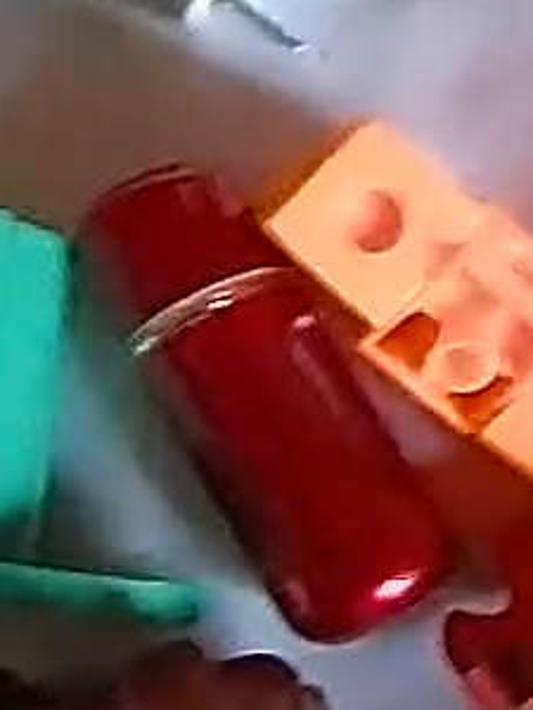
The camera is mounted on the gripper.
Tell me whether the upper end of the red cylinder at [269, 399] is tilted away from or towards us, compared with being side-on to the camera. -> away from us
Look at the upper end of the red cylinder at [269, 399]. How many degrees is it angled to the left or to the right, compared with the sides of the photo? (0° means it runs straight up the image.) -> to the left by 30°
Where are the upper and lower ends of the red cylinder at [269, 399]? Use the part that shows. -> [142, 173] and [403, 619]
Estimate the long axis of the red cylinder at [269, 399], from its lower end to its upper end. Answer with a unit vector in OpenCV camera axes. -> [-0.47, -0.86, 0.18]
